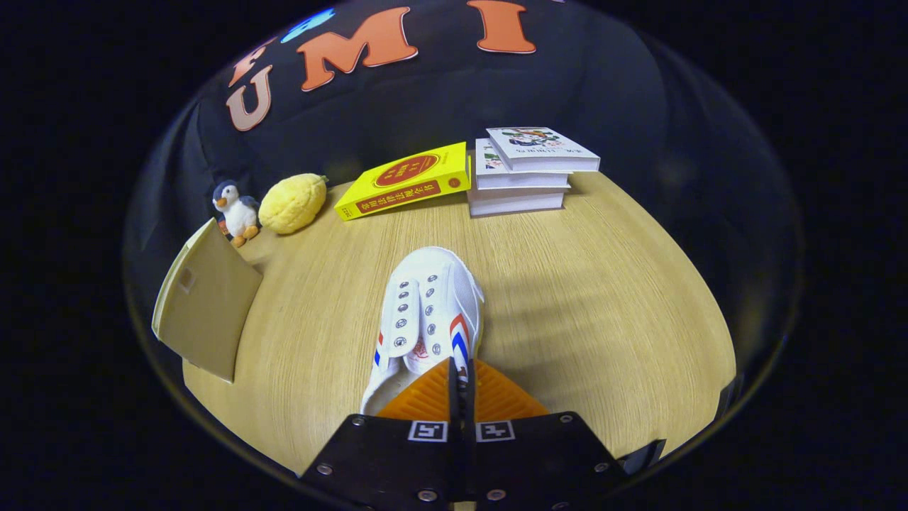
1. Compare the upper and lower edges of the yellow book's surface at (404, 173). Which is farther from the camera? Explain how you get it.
Normal (right, down, forward): x=-0.29, y=-0.64, z=-0.71
Result: the upper edge
